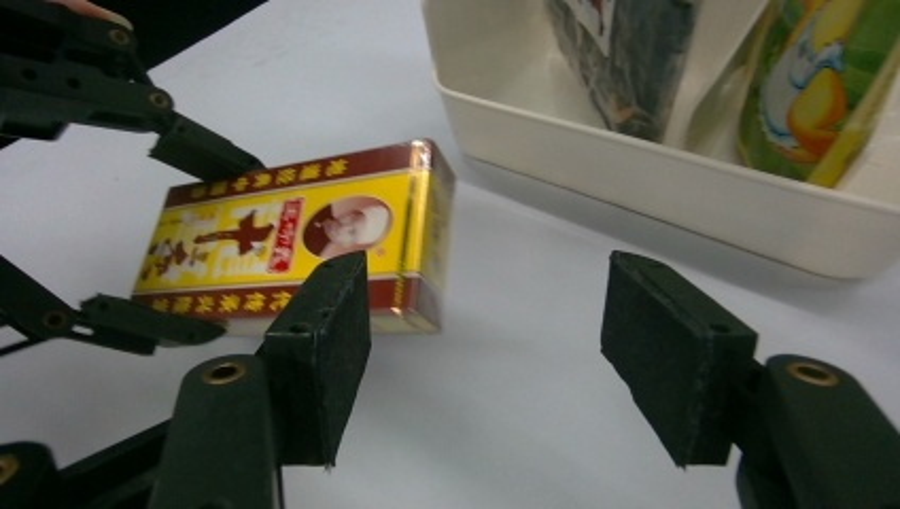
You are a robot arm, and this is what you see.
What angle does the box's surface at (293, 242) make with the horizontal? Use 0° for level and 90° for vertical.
18 degrees

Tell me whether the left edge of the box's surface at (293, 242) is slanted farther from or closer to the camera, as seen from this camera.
farther

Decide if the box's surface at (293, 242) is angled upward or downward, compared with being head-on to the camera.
up

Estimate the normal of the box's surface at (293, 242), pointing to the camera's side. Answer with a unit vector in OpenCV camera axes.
(-0.36, -0.39, -0.85)

